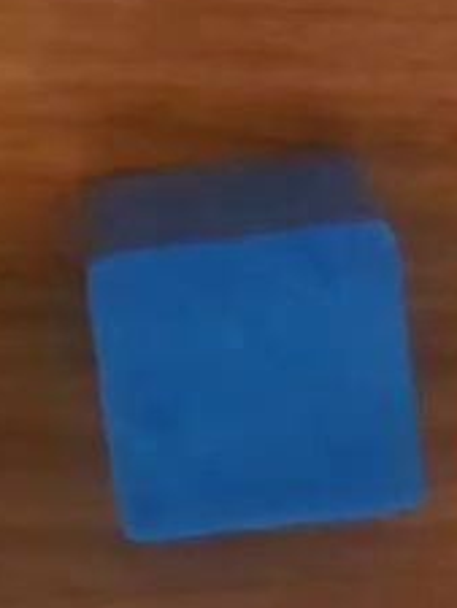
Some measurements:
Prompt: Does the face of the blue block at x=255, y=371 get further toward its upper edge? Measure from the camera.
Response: No.

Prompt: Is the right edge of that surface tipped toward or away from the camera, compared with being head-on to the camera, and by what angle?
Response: 1° away.

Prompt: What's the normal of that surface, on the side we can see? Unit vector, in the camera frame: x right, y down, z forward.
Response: [0.01, 0.22, -0.98]

